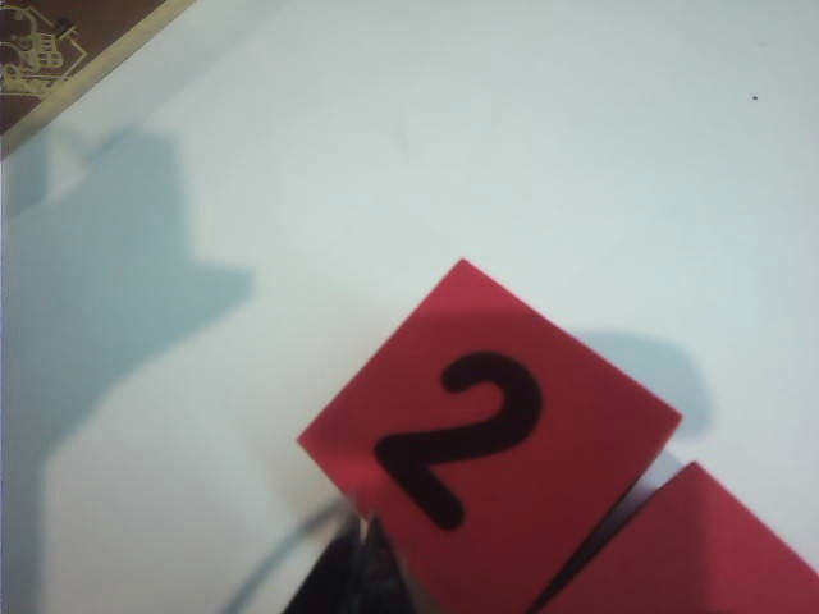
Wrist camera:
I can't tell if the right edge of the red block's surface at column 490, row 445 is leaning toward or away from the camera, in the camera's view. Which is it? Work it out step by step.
Normal (right, down, forward): [-0.29, -0.37, -0.88]
Result: toward
